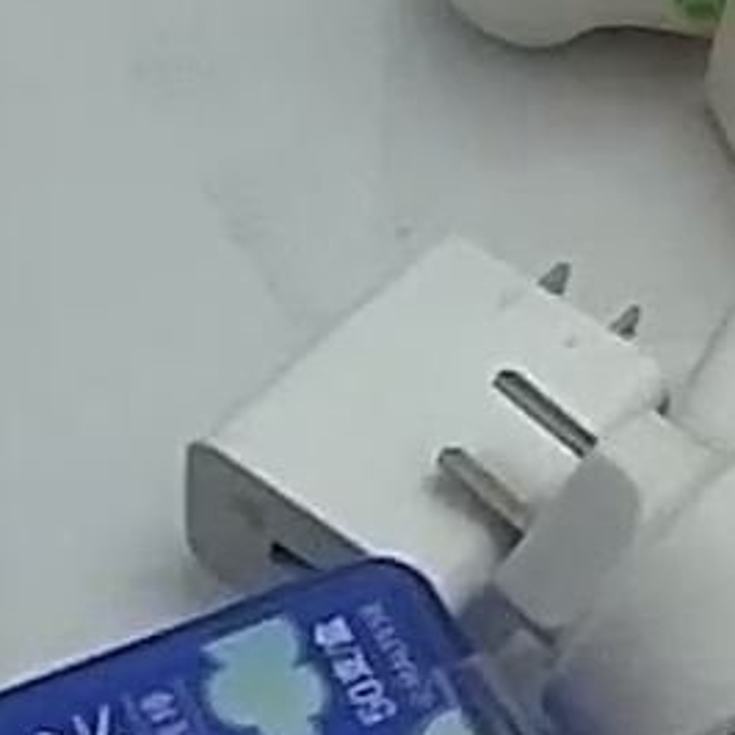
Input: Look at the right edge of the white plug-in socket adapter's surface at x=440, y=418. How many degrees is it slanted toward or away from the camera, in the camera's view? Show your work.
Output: Normal (right, down, forward): x=-0.05, y=-0.72, z=-0.69
Result: toward the camera by 2°
